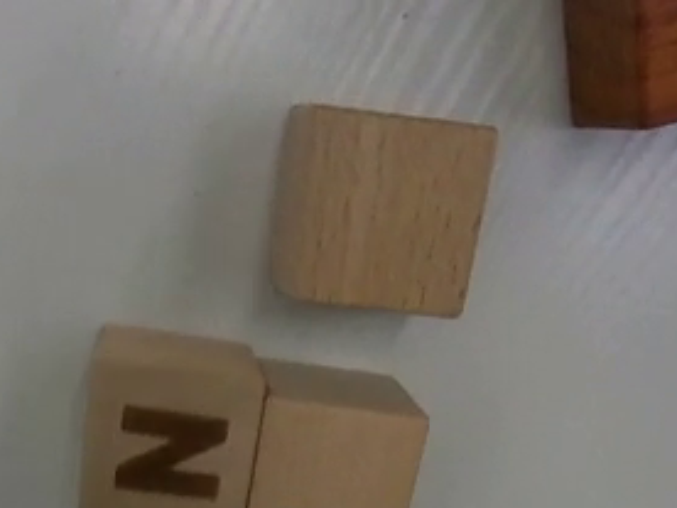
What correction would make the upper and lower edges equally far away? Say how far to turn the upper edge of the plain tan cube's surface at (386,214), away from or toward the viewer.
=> Turn it 5° away from the viewer
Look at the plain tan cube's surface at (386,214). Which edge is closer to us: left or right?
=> Left
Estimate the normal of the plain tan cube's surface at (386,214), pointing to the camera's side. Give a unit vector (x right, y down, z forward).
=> (0.16, 0.12, -0.98)
